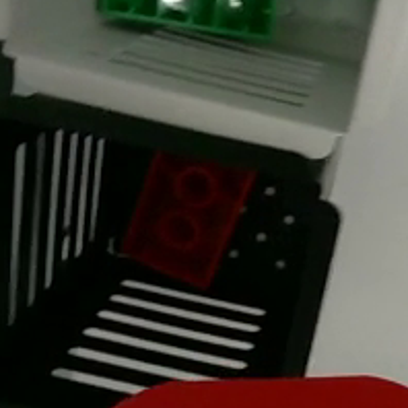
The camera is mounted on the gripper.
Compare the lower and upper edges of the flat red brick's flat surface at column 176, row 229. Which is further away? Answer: The lower edge
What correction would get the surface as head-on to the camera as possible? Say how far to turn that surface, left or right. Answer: Turn it right by 10 degrees
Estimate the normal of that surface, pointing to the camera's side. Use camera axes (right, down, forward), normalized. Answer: (-0.15, 0.20, -0.97)
